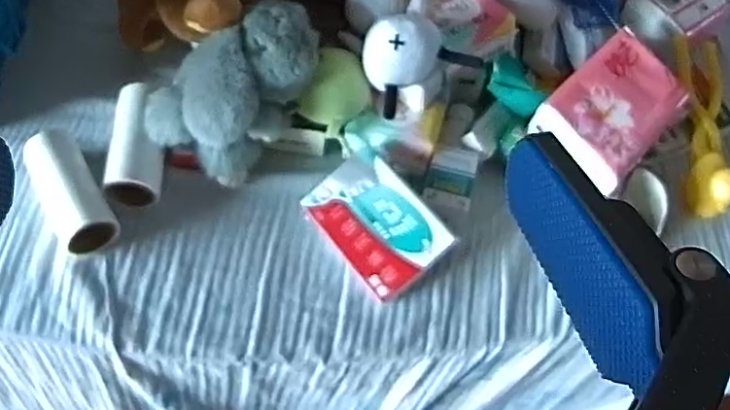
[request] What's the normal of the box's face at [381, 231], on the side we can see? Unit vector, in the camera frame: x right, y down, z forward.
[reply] (-0.33, -0.15, -0.93)
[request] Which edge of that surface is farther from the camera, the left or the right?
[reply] the left edge
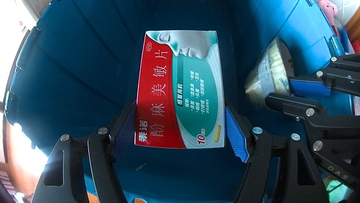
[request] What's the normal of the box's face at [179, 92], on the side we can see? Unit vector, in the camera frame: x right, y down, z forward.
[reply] (-0.01, -0.18, -0.98)
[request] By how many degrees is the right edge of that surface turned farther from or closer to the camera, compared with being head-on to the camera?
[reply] closer to the camera by 1 degree
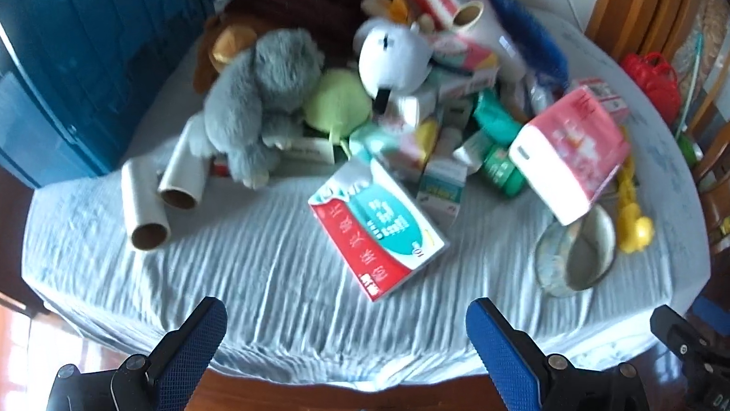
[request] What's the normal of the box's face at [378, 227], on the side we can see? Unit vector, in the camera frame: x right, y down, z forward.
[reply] (-0.43, -0.20, -0.88)
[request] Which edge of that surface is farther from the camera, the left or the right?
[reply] the left edge
